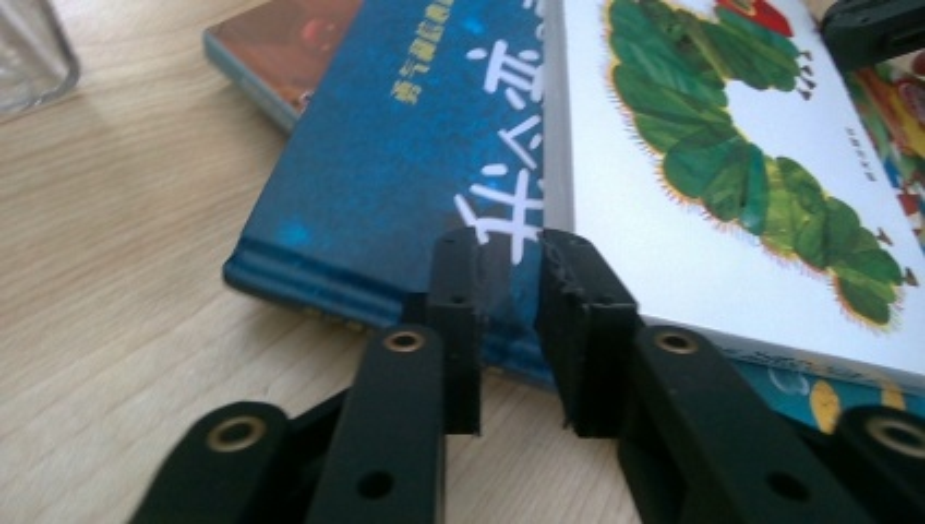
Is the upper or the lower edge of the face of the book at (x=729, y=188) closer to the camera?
Lower.
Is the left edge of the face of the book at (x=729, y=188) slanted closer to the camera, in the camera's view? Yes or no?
Yes.
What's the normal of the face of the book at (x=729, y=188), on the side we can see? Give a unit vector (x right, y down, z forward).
[0.28, -0.44, -0.85]
